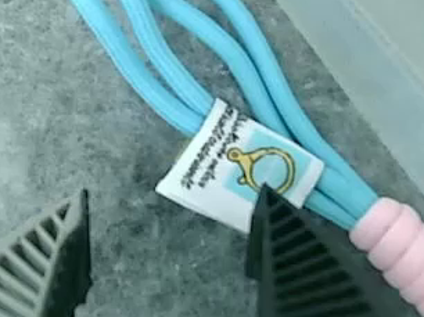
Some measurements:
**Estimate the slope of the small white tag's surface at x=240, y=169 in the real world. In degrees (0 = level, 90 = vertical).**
6°

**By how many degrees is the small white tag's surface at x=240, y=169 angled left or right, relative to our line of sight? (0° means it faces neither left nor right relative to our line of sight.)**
7° right

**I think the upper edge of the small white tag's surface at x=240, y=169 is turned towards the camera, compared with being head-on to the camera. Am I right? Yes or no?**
no

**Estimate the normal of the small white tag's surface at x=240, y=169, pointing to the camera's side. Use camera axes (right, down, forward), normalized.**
[0.07, -0.16, -0.98]

